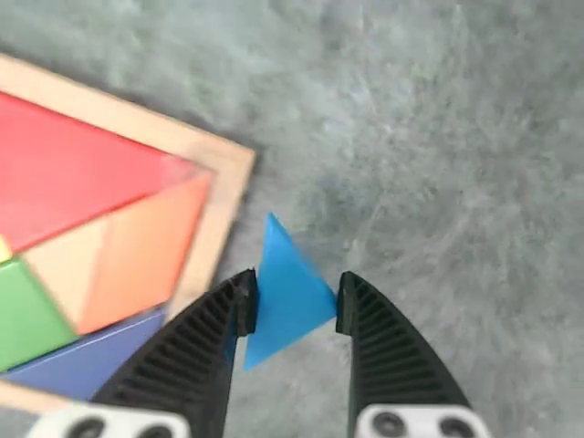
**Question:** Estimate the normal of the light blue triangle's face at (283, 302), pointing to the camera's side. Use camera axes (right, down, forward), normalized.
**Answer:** (-0.12, 0.21, -0.97)

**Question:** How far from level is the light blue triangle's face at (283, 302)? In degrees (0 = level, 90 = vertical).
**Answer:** 11 deg

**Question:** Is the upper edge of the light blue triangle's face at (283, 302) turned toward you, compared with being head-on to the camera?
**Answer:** yes

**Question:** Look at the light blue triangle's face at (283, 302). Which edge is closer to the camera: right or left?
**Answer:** the right edge

